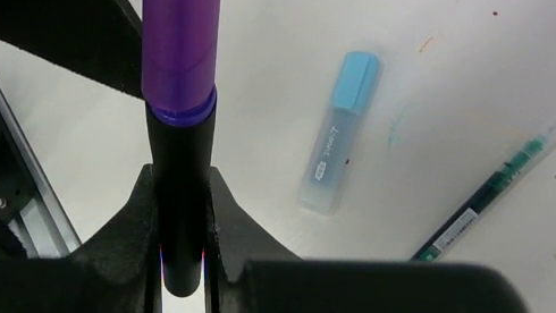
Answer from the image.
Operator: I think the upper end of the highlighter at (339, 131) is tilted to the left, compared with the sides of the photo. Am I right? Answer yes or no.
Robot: no
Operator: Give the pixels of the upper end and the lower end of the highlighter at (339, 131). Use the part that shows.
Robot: (366, 51) and (311, 210)
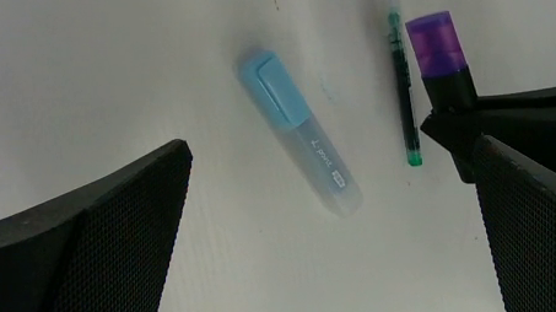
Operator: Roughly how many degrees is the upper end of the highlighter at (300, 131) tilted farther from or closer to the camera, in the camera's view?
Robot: 29° closer to the camera
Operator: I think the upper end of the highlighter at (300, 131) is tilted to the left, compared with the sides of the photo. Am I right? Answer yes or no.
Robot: yes
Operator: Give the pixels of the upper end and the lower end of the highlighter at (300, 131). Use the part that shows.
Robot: (247, 54) and (353, 209)
